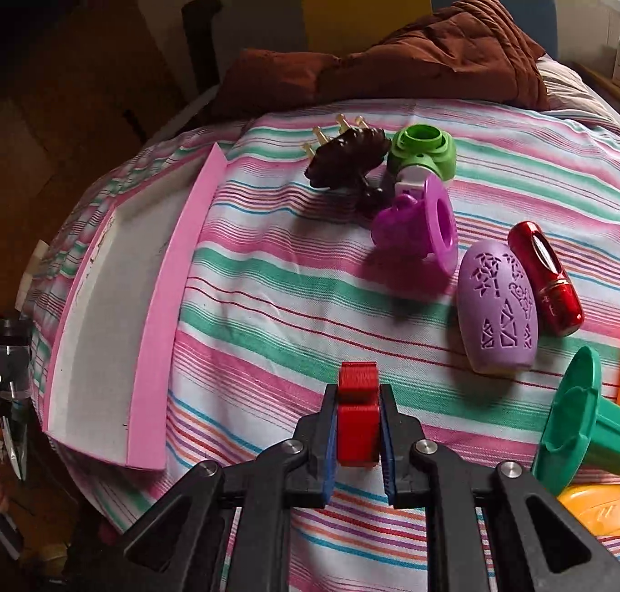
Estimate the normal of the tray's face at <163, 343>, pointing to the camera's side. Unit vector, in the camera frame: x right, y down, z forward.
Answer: x=0.96, y=-0.16, z=-0.24
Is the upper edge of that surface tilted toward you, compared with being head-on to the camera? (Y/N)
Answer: N
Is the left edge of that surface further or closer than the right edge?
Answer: closer
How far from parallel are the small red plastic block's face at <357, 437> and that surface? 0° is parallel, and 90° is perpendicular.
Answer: 86°
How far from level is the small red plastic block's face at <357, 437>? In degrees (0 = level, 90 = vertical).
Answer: 14°
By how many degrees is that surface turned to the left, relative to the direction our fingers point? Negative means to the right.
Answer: 3
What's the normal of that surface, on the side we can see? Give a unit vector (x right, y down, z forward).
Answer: x=-0.21, y=-0.28, z=-0.94
